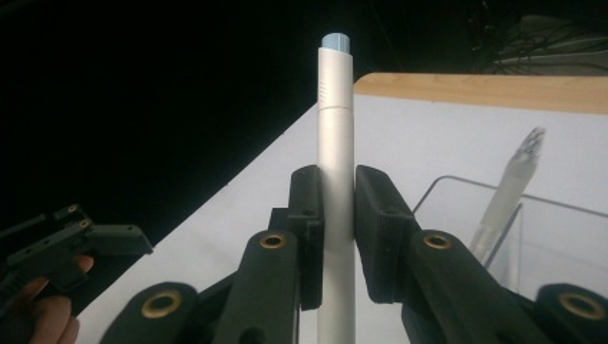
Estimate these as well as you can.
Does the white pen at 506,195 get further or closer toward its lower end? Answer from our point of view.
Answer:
further
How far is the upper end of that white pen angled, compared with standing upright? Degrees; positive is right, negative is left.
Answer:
23
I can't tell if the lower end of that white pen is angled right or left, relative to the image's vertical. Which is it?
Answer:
left
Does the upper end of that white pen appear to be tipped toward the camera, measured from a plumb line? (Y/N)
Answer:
N
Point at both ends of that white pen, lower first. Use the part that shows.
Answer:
474,258 and 541,128
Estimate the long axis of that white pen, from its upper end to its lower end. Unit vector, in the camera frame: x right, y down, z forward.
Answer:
(-0.14, 0.88, 0.46)
